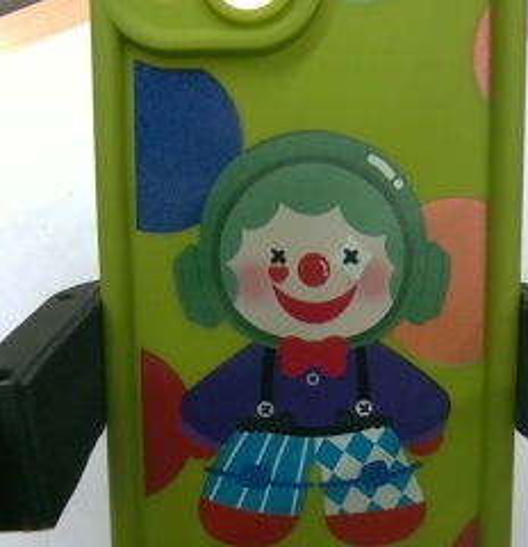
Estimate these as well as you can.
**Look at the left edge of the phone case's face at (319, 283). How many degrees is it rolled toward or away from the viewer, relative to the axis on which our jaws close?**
0 degrees

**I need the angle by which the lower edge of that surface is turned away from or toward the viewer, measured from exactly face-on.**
7 degrees away

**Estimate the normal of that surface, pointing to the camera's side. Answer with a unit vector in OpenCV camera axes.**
x=0.01, y=0.11, z=-0.99

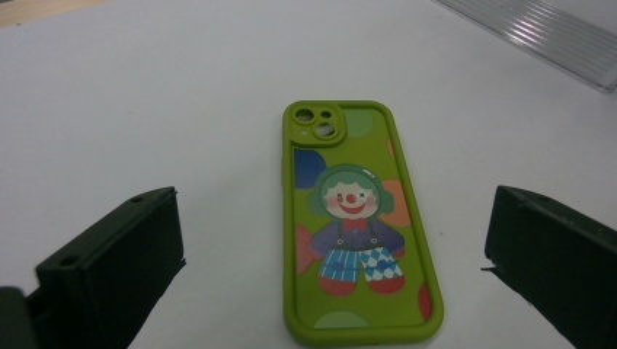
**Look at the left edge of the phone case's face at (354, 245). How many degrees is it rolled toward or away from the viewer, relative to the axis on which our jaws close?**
3 degrees toward

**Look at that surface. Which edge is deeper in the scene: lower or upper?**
upper

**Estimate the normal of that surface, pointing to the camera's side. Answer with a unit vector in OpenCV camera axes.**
x=0.05, y=-0.57, z=-0.82

